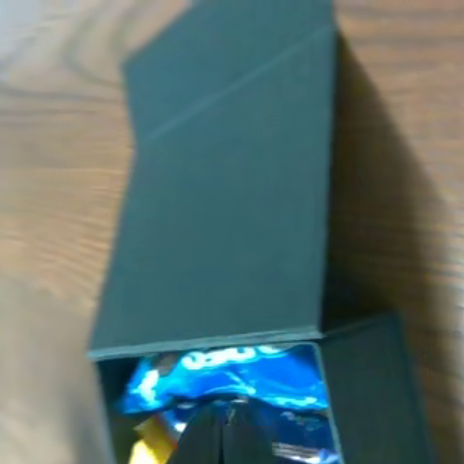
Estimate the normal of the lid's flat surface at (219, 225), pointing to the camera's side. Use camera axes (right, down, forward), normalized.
x=-0.65, y=-0.45, z=-0.61
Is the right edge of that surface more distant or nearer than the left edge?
Nearer
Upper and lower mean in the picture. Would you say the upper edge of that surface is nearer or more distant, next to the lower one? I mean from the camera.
More distant
